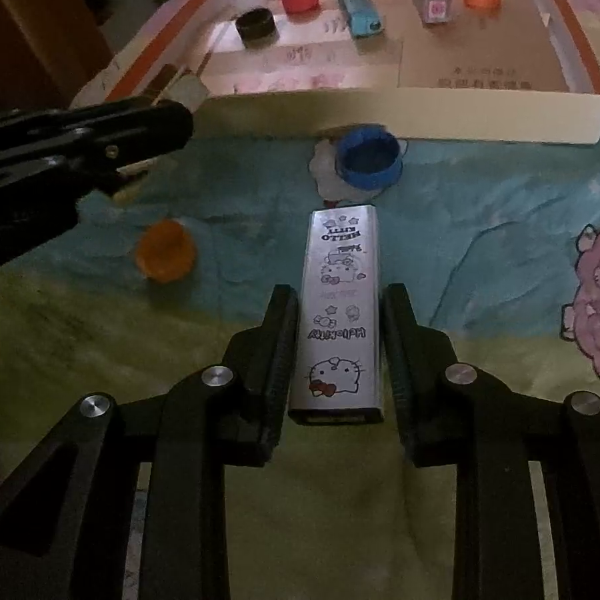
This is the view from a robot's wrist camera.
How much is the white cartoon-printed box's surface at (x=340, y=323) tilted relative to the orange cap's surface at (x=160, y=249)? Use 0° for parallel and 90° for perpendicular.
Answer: 12°.
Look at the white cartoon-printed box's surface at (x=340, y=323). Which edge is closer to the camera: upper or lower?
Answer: The lower edge.
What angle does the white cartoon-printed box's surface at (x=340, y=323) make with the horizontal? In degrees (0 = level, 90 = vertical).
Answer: 12°.
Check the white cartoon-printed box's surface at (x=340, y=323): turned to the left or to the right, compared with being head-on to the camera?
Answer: To the left.
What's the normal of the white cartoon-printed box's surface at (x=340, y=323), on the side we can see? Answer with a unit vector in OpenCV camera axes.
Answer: [-0.27, -0.57, -0.78]
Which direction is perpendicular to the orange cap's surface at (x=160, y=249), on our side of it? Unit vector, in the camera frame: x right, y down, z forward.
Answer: [-0.28, -0.39, -0.88]
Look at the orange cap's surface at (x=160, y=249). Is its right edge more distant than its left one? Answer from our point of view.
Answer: No.
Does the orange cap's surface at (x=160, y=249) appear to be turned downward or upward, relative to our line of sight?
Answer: Upward.
